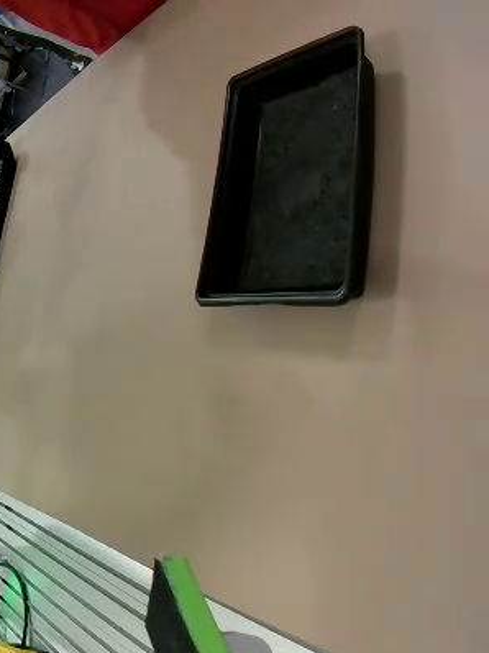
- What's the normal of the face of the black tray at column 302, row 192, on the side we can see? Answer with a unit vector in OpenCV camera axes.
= (-0.72, -0.28, -0.64)
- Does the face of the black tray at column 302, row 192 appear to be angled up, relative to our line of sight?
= Yes.
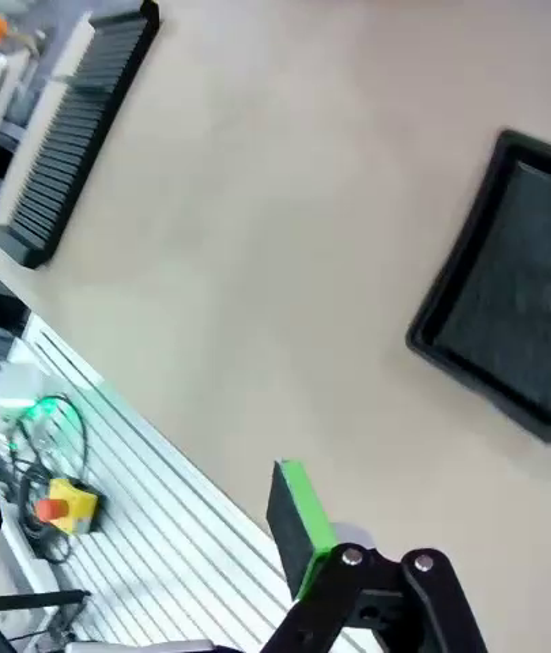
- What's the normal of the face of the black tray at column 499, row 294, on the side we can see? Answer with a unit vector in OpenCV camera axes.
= (-0.56, -0.24, -0.79)
